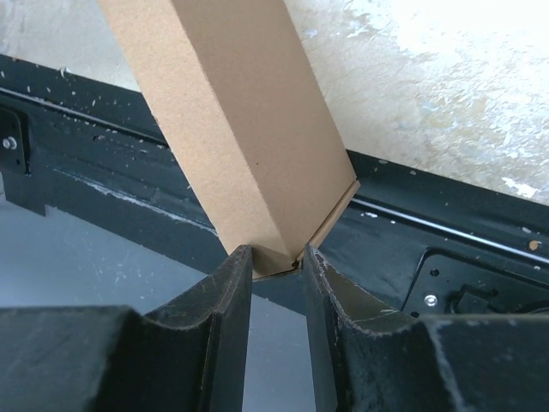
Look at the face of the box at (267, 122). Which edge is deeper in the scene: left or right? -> right
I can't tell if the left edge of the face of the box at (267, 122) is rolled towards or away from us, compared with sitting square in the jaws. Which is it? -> towards
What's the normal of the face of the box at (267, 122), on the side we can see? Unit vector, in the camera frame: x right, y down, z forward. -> (0.81, -0.27, -0.53)
